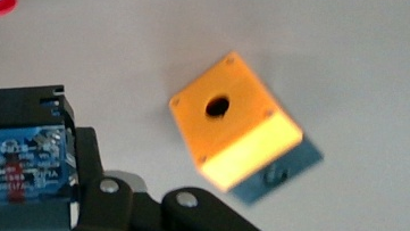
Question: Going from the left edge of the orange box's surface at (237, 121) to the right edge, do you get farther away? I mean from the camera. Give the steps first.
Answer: Normal (right, down, forward): x=-0.54, y=-0.47, z=-0.70
Result: No

